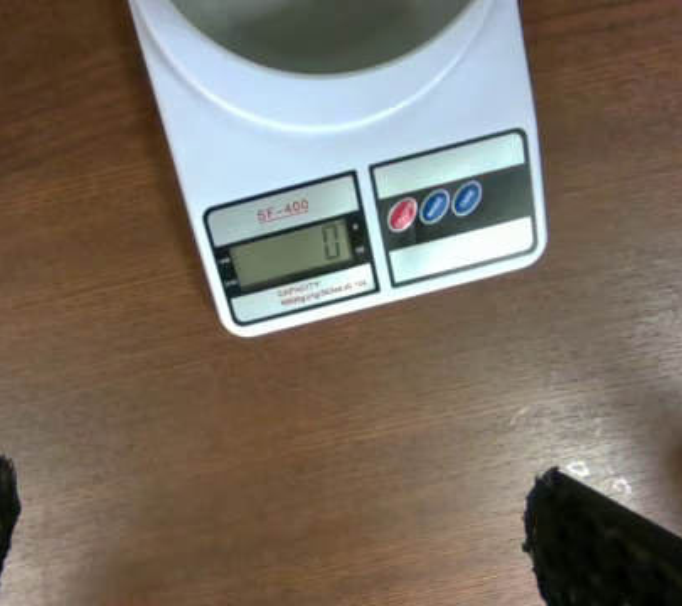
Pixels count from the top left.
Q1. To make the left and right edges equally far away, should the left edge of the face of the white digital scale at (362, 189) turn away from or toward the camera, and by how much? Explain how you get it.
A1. Normal (right, down, forward): (0.15, 0.29, -0.95)
Result: turn it 11° away from the camera

